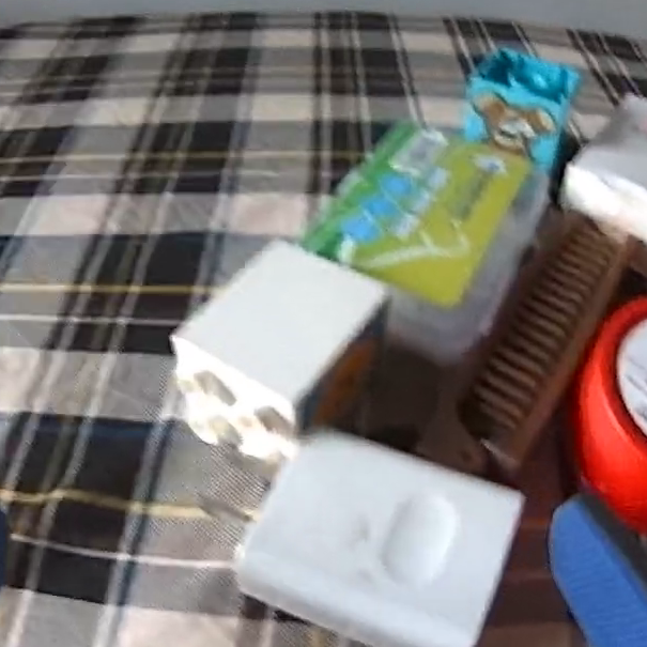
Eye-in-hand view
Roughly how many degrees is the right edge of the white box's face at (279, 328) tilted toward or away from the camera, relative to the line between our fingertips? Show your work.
Normal (right, down, forward): [0.02, -0.66, -0.75]
Line between the fingertips: [1.00, 0.01, 0.08]
Result: 3° toward
